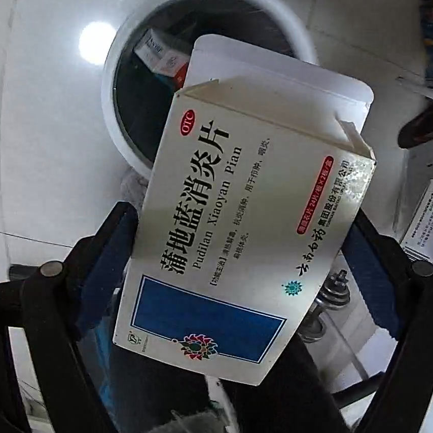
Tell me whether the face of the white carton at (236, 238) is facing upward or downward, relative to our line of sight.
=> Down.
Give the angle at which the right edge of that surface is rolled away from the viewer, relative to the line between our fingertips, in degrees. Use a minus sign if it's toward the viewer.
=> -3
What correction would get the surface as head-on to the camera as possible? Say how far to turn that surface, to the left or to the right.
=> Turn it 3 degrees right.
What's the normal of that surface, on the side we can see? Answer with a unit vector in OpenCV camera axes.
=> (-0.11, 0.36, -0.93)
